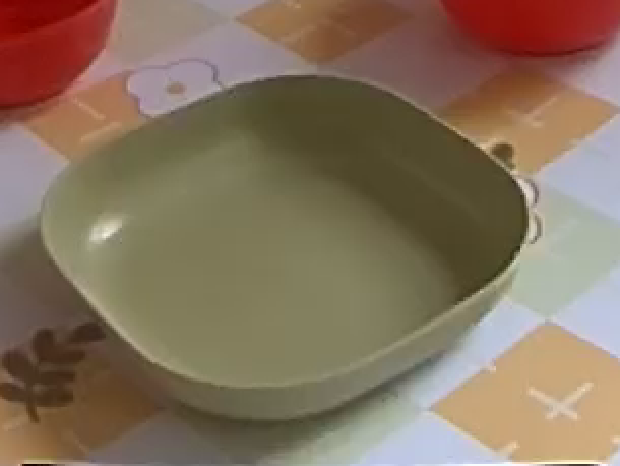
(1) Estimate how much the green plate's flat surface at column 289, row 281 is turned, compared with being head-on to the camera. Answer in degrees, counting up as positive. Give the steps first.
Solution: Normal (right, down, forward): (-0.04, -0.72, -0.69)
Result: 45
